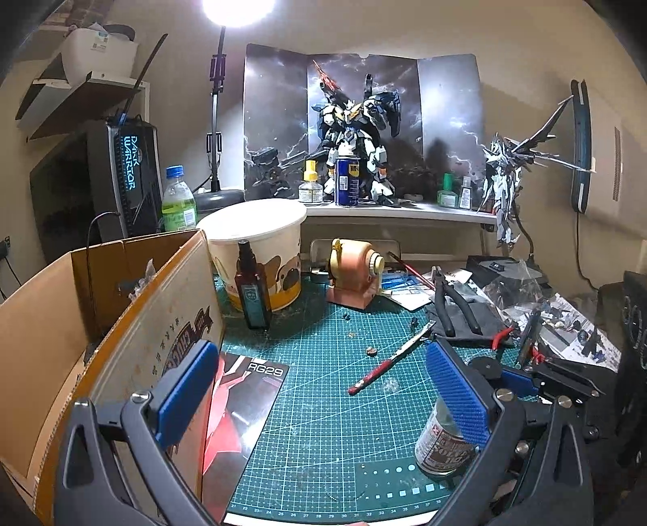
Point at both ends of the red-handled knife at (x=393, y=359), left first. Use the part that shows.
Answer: (x=349, y=394) and (x=434, y=321)
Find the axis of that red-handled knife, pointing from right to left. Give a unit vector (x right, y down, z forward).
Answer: (-0.77, 0.29, -0.57)
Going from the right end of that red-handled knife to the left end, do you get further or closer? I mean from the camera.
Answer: Closer.
